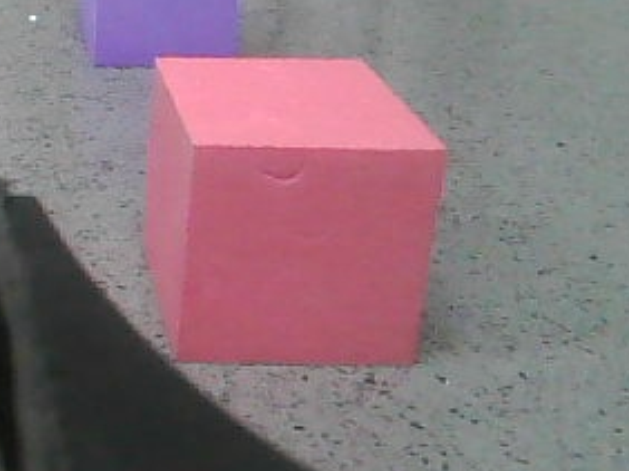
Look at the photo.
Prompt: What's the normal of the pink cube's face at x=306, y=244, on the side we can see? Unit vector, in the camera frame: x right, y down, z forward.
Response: x=0.23, y=0.50, z=-0.84

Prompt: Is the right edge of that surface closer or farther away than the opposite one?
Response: Farther away

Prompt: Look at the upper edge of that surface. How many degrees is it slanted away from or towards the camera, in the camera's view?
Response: Towards by 31°

